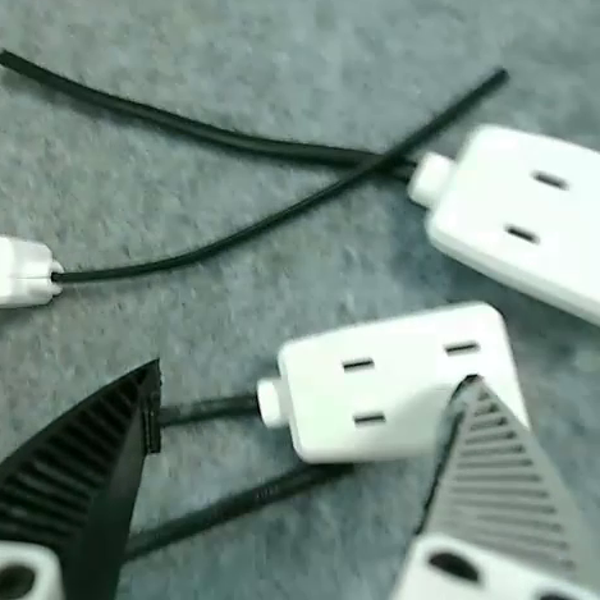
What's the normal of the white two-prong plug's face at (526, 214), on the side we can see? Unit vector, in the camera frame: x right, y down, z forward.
(-0.27, -0.07, -0.96)
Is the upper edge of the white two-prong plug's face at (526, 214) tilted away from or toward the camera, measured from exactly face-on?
away from the camera
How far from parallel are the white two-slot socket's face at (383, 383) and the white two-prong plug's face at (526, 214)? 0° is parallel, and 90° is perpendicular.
6 deg
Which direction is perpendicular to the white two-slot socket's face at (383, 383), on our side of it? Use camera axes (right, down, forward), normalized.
(-0.18, -0.04, -0.98)
